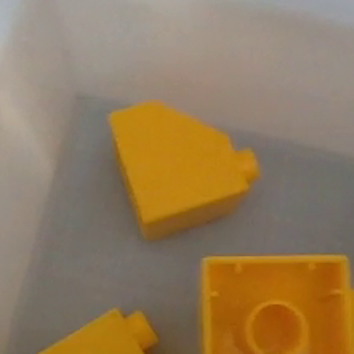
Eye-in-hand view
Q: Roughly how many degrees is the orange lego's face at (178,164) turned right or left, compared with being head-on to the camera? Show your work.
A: Normal (right, down, forward): (-0.04, -0.17, -0.98)
Result: left by 2 deg
